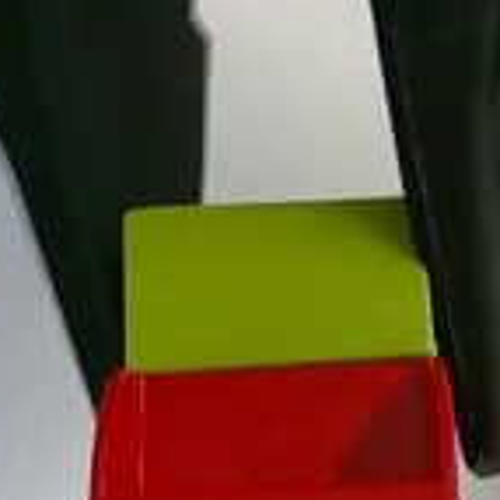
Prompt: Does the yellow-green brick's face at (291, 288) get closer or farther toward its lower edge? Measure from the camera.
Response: Closer

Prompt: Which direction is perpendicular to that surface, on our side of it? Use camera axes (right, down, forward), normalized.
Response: x=-0.01, y=-0.57, z=-0.82

